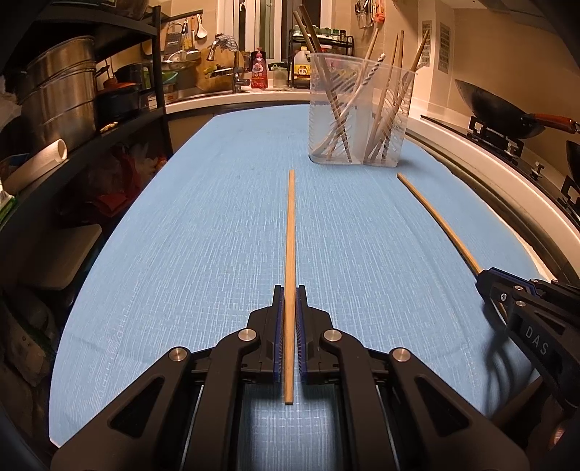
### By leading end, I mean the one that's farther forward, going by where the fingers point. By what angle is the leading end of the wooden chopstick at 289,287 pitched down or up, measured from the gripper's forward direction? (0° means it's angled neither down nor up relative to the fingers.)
25 degrees up.

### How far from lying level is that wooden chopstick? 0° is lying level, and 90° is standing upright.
1 degree.

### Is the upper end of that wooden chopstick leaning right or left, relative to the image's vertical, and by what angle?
1 degree right.

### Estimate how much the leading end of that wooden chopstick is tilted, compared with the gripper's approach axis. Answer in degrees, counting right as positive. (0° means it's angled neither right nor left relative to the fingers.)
1

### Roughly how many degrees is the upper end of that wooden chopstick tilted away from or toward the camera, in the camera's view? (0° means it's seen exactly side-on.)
51 degrees away from the camera.

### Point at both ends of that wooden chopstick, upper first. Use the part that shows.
291,169 and 287,404

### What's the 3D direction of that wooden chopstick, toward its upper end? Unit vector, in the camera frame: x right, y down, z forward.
[0.01, -0.64, 0.77]

